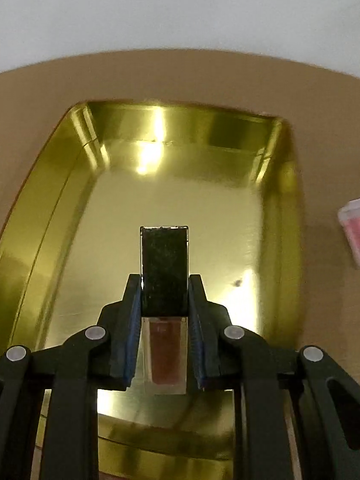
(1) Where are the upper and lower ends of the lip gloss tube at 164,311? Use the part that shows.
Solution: 161,227 and 167,394
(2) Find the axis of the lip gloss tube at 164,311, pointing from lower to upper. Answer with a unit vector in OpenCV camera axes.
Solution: x=-0.03, y=-1.00, z=-0.01
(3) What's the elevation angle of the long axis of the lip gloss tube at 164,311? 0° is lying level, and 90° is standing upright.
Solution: 22 degrees
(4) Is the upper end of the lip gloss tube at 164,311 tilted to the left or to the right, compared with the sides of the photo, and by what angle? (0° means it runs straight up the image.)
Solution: Left by 2 degrees
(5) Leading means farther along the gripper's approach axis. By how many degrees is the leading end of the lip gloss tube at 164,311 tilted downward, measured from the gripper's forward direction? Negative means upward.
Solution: -70
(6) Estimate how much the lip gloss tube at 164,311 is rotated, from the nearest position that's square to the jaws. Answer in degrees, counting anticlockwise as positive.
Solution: 2
